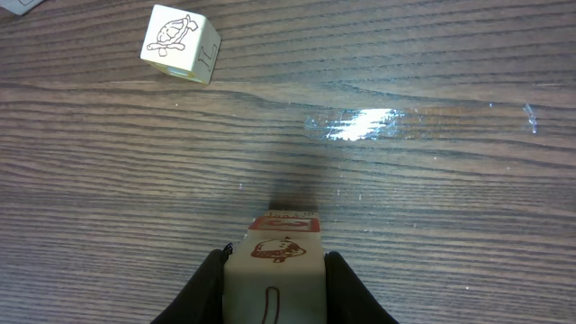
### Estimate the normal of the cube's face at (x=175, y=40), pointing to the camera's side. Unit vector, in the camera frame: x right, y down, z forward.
(-0.06, 0.00, -1.00)

